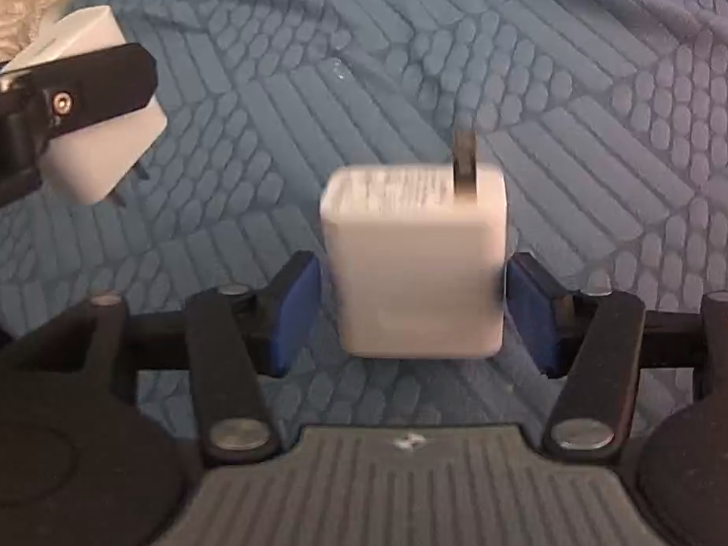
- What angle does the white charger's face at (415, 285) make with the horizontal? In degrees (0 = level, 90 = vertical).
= 45 degrees
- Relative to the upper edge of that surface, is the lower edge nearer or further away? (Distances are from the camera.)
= further away
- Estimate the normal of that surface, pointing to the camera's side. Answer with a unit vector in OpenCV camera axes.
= [-0.14, 0.51, -0.85]
